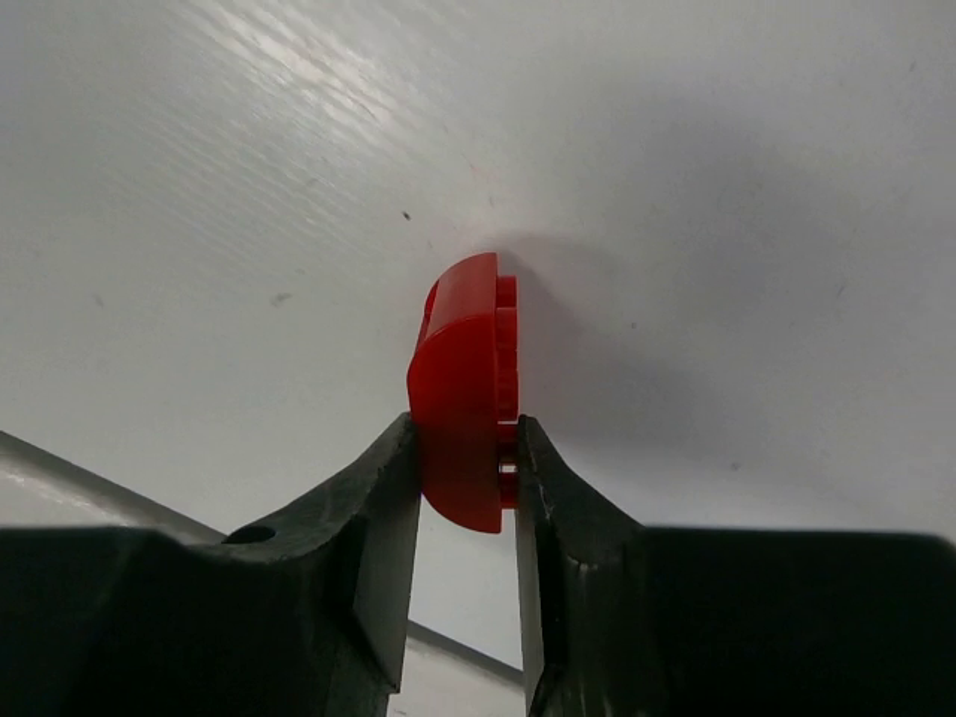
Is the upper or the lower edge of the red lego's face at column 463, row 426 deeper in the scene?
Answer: lower
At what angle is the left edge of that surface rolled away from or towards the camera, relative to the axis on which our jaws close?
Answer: 4 degrees away
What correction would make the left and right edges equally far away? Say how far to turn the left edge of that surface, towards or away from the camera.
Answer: turn it 8 degrees towards the camera
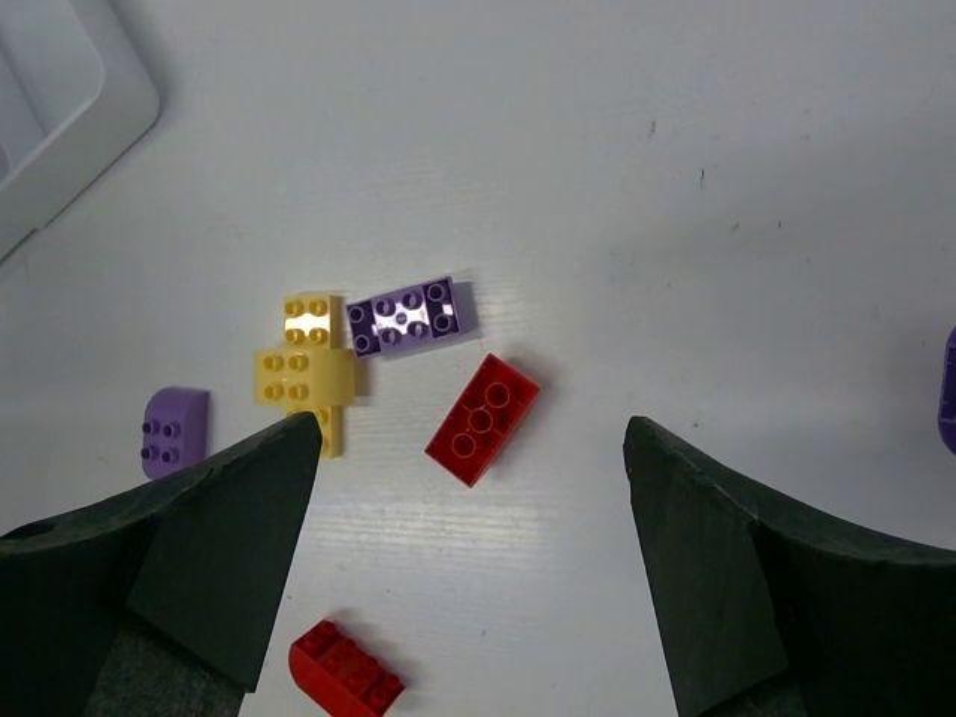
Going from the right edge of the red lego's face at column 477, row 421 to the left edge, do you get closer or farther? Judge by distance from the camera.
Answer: farther
